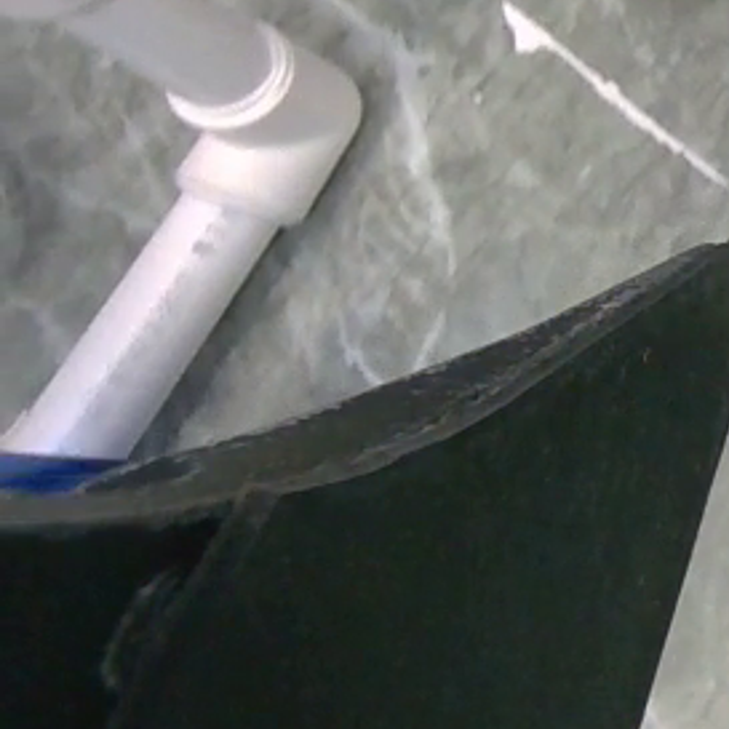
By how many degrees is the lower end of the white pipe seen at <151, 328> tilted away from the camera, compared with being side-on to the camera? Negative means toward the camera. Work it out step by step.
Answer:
Ends: lower <61, 462>; upper <231, 207>
Axis, upper to lower (right, down, forward): (-0.42, 0.90, 0.08)
Result: 6
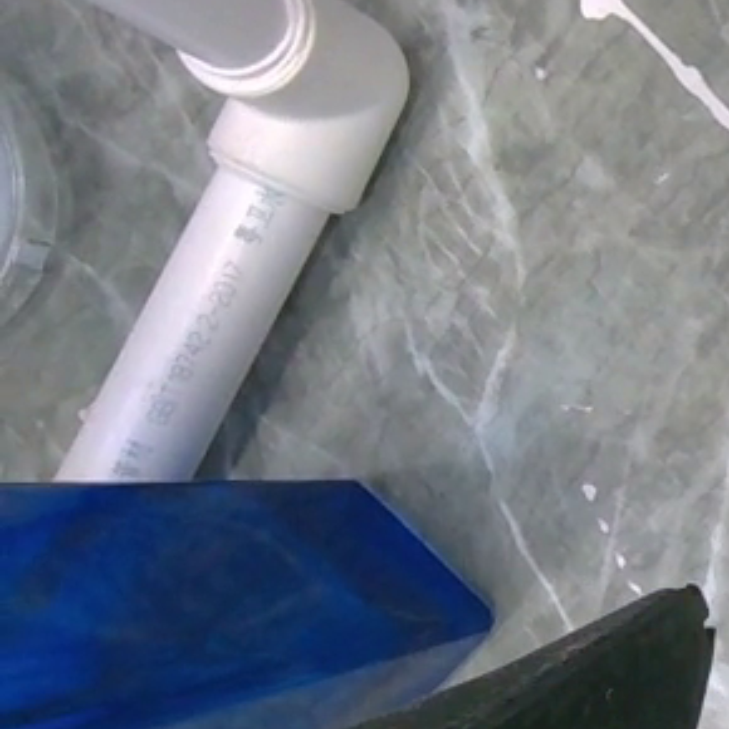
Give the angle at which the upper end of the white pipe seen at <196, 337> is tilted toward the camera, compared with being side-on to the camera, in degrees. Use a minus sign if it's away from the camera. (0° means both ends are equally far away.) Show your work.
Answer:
Ends: upper <274, 186>; lower <113, 496>
Axis, lower to upper (right, down, forward): (0.41, -0.88, -0.21)
Result: 14
